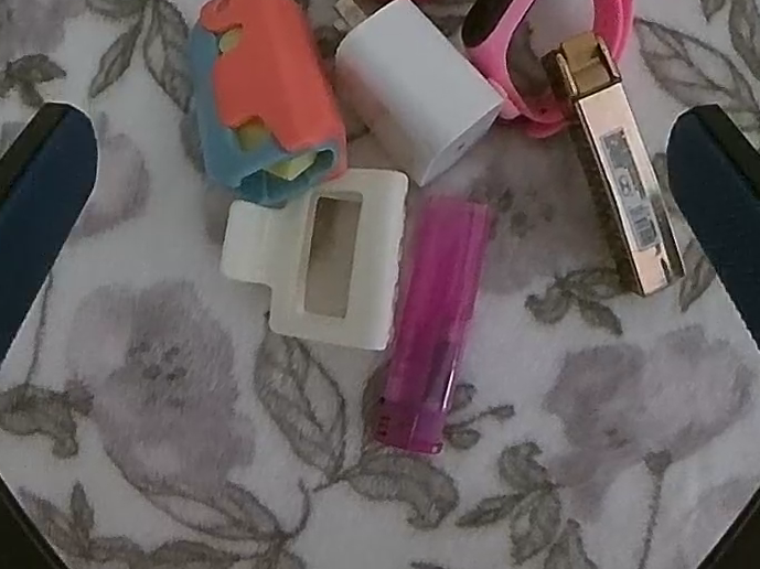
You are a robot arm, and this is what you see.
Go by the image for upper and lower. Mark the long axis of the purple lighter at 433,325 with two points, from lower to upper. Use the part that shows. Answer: 403,452 and 460,197
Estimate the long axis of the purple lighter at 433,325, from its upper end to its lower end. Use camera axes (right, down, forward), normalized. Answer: (-0.21, 0.98, 0.03)
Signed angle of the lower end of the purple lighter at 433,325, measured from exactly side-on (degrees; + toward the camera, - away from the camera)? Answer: -5
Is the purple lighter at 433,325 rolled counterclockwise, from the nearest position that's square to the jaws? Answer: no
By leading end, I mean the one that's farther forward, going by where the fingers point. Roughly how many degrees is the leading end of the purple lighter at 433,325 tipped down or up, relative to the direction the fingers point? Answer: up by 46°
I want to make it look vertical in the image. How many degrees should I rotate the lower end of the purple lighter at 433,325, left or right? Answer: turn it right by 13°
